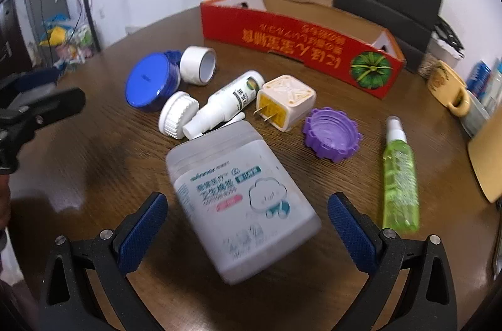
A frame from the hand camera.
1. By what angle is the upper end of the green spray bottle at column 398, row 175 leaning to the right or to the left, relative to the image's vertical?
to the right by 1 deg
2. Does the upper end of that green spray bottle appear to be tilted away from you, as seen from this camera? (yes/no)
yes
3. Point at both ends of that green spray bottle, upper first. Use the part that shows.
column 394, row 115 and column 392, row 235
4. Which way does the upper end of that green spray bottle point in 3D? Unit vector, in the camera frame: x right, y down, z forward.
x=0.43, y=-0.79, z=0.44
